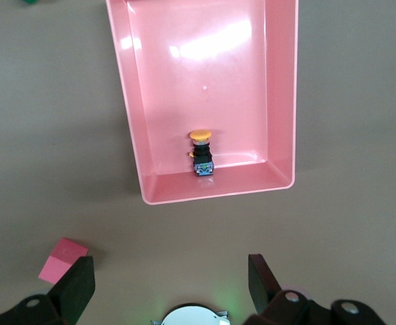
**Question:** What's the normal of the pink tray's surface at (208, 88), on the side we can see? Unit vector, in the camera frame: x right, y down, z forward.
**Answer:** [0.07, 0.35, -0.94]

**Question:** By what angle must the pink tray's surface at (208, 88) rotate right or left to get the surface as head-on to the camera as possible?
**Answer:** turn it 6° left

